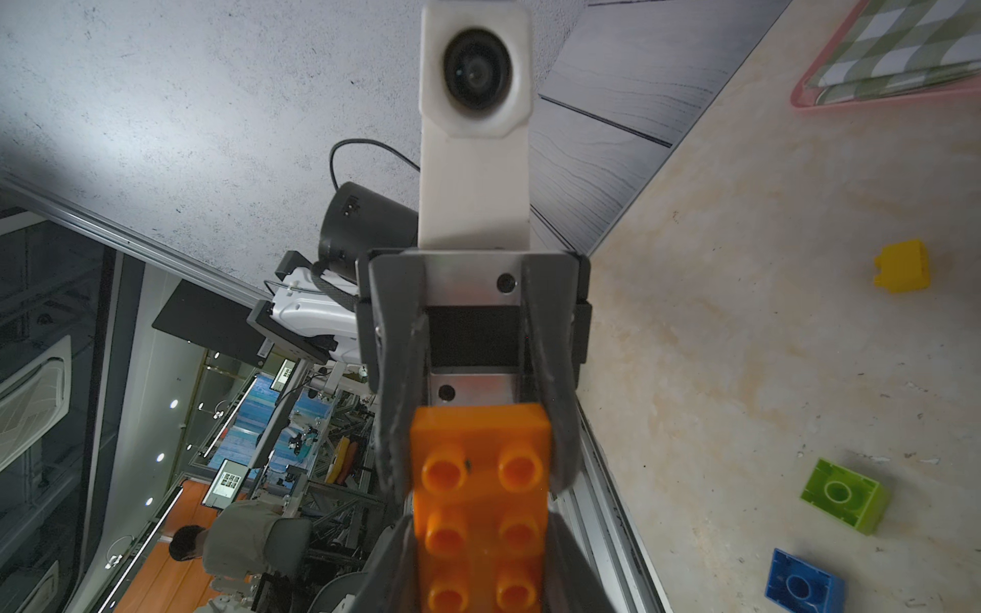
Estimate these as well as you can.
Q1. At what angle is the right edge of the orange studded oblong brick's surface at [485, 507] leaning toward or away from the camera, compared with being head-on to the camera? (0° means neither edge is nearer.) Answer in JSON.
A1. {"direction": "away", "degrees": 5}

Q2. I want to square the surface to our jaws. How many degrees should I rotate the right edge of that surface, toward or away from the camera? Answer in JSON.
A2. {"turn": "toward", "degrees": 4}

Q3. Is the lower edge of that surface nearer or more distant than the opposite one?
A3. more distant

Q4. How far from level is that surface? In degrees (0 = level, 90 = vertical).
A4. 76°

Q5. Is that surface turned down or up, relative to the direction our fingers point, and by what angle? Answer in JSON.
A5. {"direction": "up", "degrees": 18}

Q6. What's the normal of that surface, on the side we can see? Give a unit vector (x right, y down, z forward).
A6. x=0.09, y=0.09, z=-0.99

